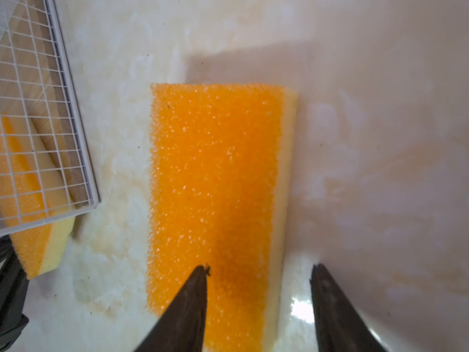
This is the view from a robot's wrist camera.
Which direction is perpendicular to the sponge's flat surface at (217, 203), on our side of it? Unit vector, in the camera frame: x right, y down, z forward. x=-0.54, y=0.17, z=-0.82
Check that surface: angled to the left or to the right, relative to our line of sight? Left.
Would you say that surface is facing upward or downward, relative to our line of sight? Down.
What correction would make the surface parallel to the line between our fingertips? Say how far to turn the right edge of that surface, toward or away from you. Turn it away from me by 28°.
